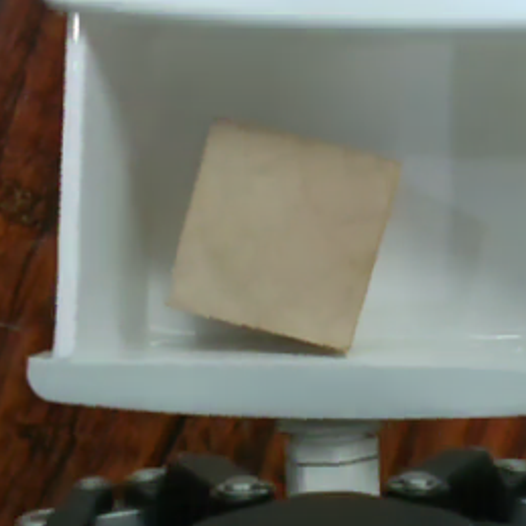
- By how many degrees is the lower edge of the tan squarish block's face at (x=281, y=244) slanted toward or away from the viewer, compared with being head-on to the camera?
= 0°.
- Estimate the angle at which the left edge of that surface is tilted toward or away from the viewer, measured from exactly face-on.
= Away from the viewer by 2°.
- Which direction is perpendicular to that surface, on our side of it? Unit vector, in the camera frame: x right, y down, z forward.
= [-0.05, 0.02, -1.00]
